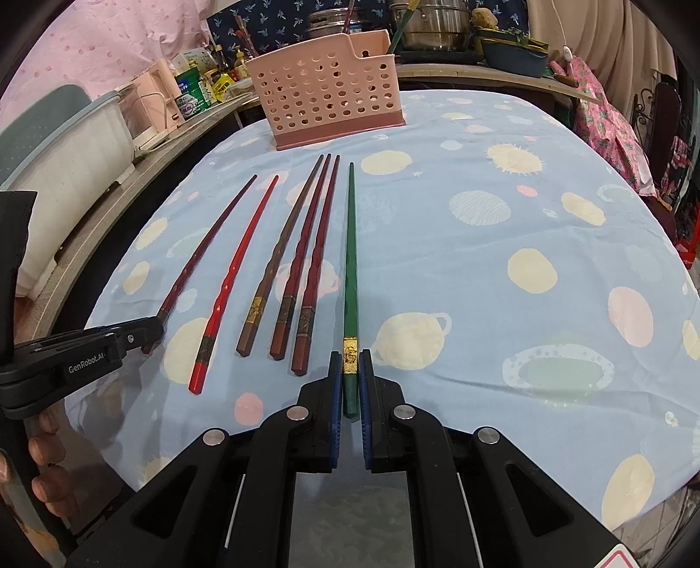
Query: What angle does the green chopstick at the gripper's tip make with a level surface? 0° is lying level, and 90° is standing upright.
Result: 3°
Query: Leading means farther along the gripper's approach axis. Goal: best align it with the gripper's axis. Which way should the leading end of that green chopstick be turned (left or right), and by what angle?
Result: 0°
